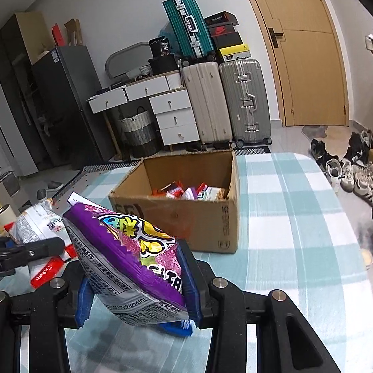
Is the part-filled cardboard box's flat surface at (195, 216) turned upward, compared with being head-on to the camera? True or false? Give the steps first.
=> Normal (right, down, forward): (-0.27, 0.51, -0.81)
Result: false
